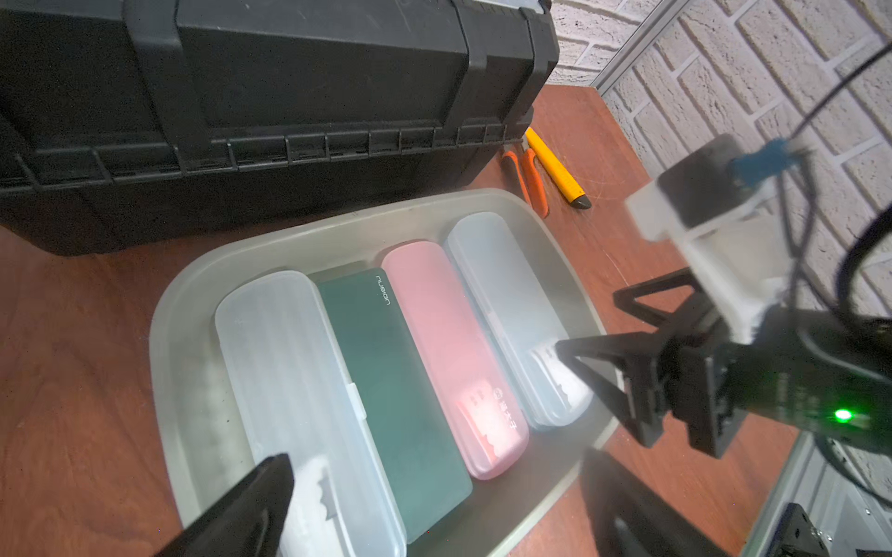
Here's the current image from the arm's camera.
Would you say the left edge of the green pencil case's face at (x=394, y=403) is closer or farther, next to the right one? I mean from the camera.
closer

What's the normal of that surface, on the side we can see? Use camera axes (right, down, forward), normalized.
(0.48, -0.43, -0.77)

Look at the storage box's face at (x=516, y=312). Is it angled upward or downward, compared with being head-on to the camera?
up

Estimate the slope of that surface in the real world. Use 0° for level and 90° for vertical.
2°

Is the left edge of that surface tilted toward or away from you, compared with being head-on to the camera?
toward

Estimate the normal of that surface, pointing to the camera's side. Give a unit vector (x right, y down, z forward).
(0.38, -0.39, -0.84)

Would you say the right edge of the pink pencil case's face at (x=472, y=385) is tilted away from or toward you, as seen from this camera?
away

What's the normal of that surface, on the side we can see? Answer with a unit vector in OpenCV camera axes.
(0.37, -0.42, -0.83)

